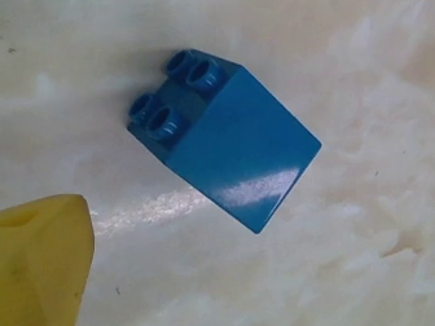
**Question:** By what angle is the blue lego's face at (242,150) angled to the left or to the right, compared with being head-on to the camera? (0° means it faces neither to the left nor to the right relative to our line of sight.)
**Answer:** to the right by 30 degrees

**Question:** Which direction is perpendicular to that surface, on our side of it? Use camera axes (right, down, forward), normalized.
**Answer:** [0.43, 0.30, -0.85]

